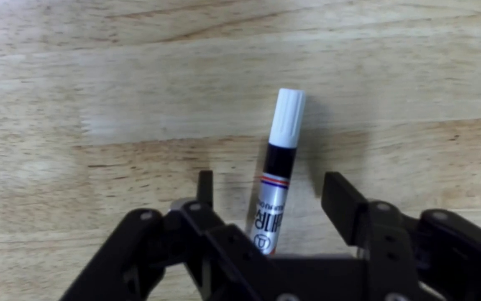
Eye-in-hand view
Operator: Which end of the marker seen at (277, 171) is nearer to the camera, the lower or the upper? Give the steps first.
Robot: Ends: upper (293, 89); lower (261, 253)
Axis, lower to upper (right, down, forward): (0.15, -0.96, -0.22)
Result: the upper end
